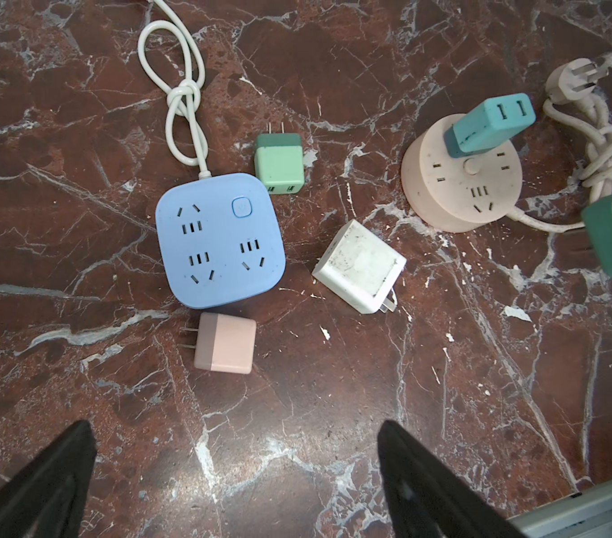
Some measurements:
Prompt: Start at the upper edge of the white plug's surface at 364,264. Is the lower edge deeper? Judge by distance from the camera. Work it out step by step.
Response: Normal (right, down, forward): [0.28, -0.16, -0.95]
Result: nope

